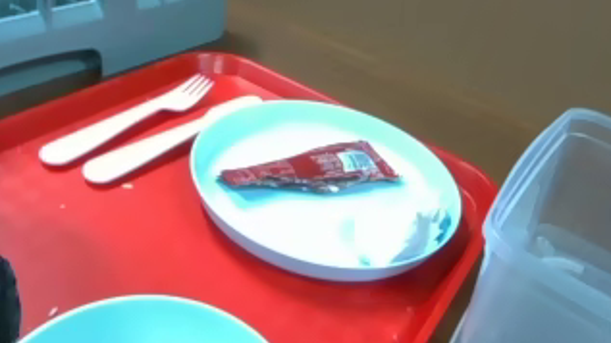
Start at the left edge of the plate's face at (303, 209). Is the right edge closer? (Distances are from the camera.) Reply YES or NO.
NO
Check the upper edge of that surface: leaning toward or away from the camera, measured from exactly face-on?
away from the camera
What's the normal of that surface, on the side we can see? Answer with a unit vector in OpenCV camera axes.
x=0.16, y=-0.79, z=-0.59
